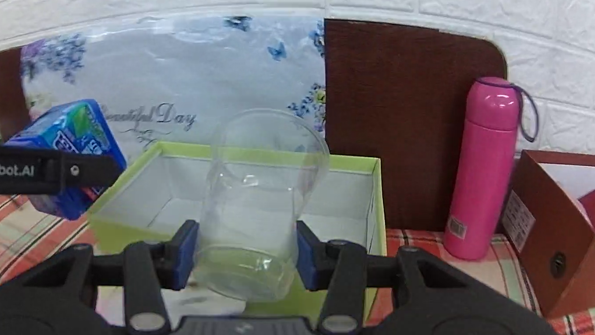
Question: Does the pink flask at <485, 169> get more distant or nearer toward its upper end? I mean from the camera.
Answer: nearer

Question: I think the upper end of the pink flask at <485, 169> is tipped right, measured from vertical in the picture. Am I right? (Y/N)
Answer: Y

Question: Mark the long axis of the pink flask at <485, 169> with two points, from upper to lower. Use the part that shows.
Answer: <499, 78> and <459, 257>

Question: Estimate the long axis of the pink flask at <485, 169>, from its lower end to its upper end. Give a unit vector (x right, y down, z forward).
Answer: [0.02, -0.92, -0.38]

